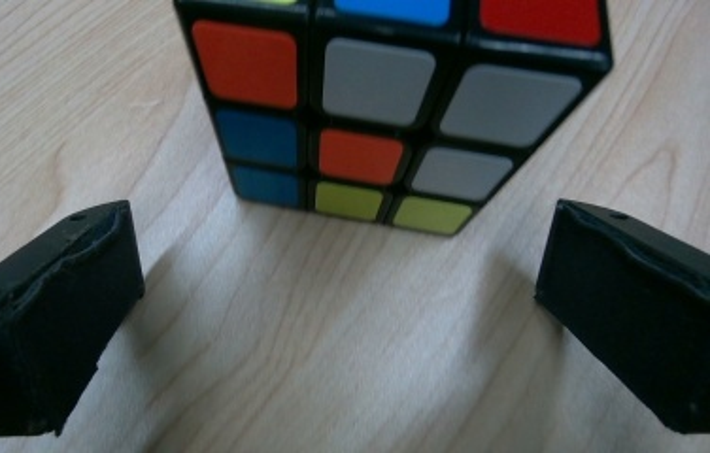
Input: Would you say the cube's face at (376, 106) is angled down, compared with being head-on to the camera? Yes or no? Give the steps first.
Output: Normal (right, down, forward): [-0.14, 0.90, -0.42]
Result: Yes.
